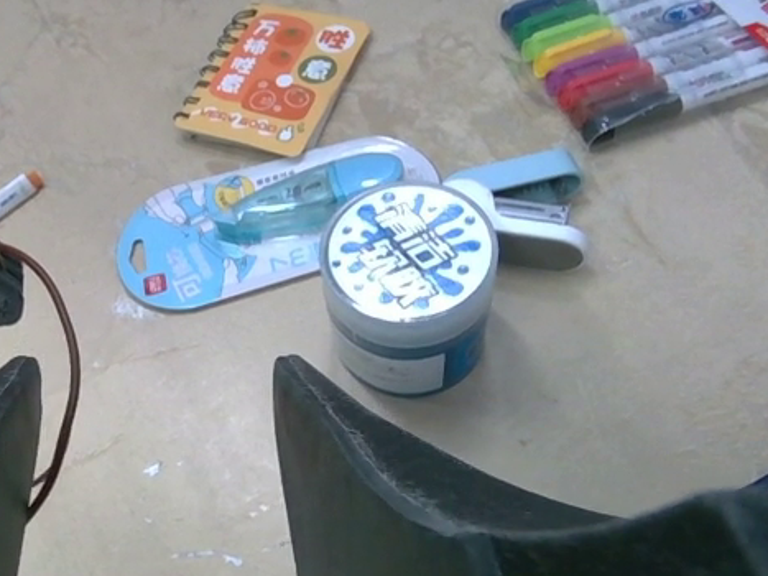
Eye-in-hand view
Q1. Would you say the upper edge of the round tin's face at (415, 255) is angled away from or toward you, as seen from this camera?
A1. away

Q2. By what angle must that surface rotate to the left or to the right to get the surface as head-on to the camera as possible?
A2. turn it 1° right

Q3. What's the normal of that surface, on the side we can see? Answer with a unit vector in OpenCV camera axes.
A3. x=-0.04, y=-0.50, z=-0.87

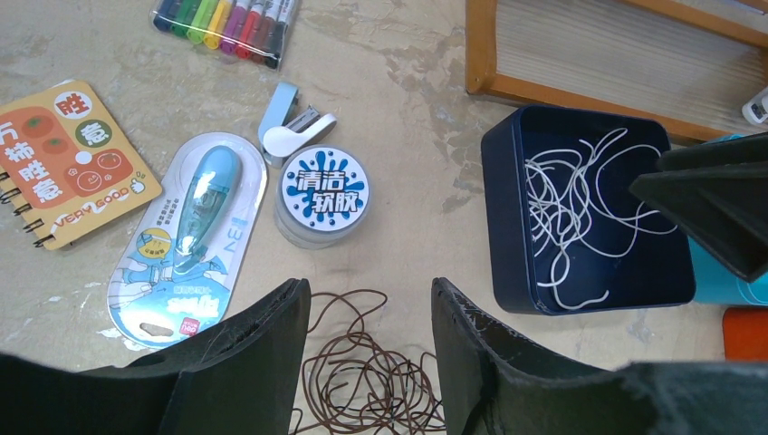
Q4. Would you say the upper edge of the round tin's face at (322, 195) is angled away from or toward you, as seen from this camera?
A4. away

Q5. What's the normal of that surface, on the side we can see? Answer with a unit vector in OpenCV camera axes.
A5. x=0.28, y=-0.19, z=-0.94

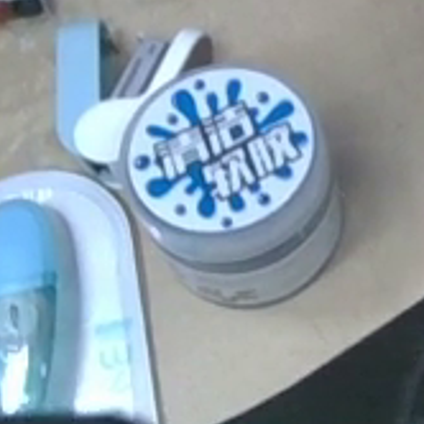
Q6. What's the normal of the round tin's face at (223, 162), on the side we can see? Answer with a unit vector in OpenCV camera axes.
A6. x=-0.19, y=-0.36, z=-0.91

